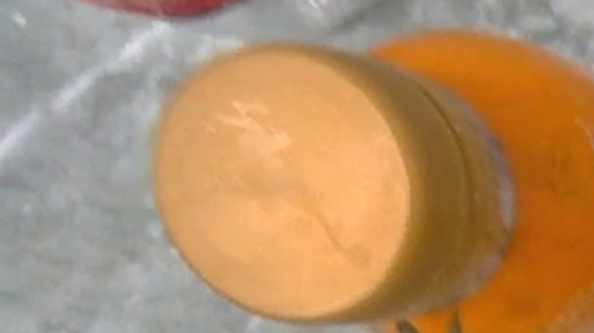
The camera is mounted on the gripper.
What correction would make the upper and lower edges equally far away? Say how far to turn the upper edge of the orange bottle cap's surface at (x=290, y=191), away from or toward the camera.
turn it away from the camera by 1°
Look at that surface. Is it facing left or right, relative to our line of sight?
left
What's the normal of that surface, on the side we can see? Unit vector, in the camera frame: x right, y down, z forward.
x=-0.54, y=0.00, z=-0.84
